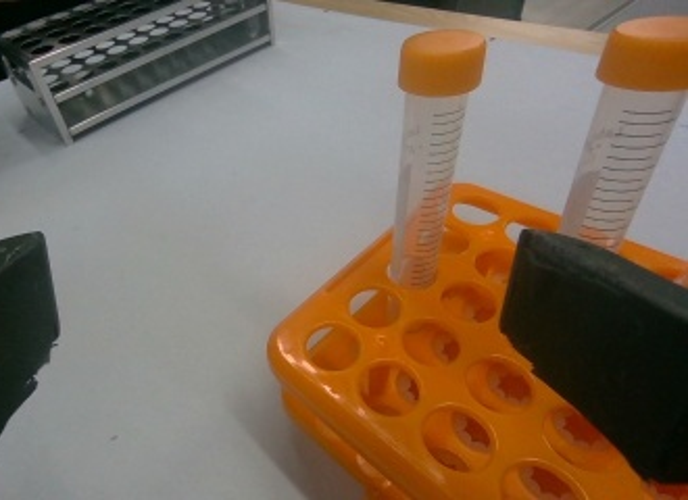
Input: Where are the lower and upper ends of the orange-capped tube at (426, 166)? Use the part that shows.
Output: (411, 287) and (442, 30)
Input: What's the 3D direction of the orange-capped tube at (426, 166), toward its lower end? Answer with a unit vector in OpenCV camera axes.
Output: [0.01, 0.74, 0.68]
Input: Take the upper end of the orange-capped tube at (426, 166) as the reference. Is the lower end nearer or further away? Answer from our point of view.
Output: further away
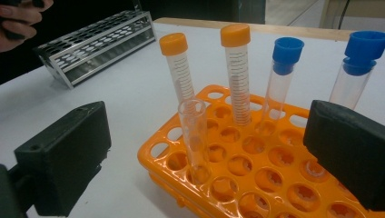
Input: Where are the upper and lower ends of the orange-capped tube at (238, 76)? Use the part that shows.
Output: (234, 24) and (242, 125)
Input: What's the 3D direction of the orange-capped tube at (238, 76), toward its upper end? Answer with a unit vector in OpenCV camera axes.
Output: [-0.20, -0.80, -0.57]
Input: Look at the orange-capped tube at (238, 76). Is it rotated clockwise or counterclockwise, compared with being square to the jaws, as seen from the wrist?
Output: CCW
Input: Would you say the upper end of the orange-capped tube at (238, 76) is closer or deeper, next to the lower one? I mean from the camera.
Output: closer
